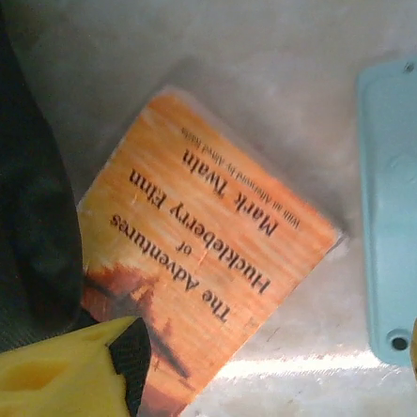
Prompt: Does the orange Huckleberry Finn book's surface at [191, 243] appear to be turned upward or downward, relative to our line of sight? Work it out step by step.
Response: Normal (right, down, forward): x=-0.30, y=0.21, z=-0.93
Result: Down

